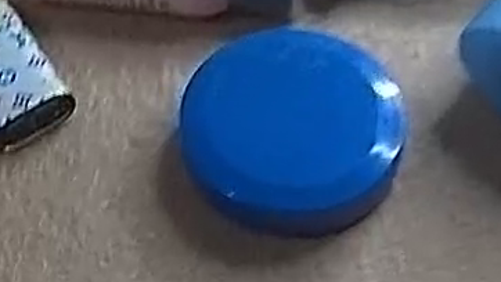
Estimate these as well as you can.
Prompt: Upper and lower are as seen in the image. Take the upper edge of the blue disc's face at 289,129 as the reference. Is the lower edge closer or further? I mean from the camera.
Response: Closer.

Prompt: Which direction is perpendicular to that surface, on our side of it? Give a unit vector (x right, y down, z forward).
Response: (-0.02, -0.52, -0.86)

